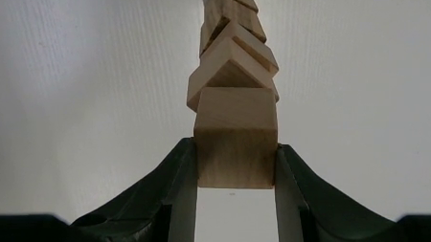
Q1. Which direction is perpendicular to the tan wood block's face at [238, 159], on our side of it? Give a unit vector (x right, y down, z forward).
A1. [-0.02, 0.52, -0.85]

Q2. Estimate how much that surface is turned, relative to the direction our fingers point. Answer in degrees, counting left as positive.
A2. -2

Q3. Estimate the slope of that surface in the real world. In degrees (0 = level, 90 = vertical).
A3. 3 degrees

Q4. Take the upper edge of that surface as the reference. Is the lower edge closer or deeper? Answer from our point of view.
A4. deeper

